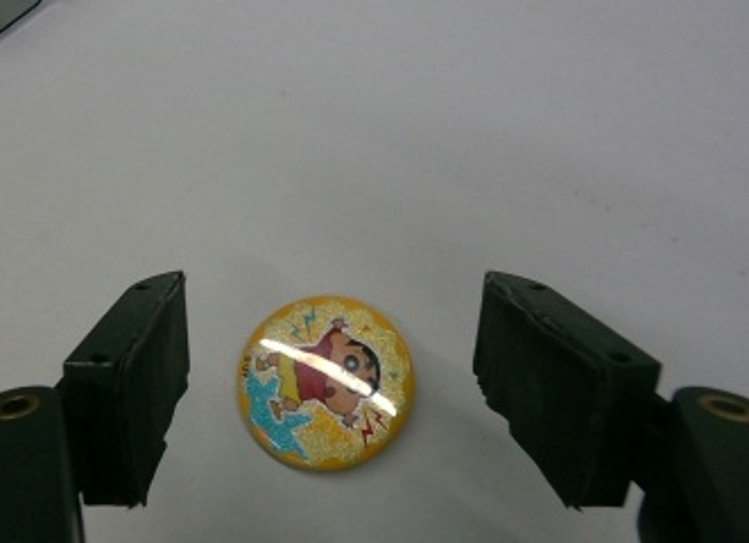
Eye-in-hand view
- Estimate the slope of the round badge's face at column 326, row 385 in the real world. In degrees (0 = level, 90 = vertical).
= 2 deg
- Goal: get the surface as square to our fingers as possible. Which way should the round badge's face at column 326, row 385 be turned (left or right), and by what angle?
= turn it right by 8 deg
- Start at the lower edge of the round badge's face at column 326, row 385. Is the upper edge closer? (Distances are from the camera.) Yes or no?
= no
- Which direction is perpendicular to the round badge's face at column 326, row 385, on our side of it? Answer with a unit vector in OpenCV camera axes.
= [0.07, -0.45, -0.89]
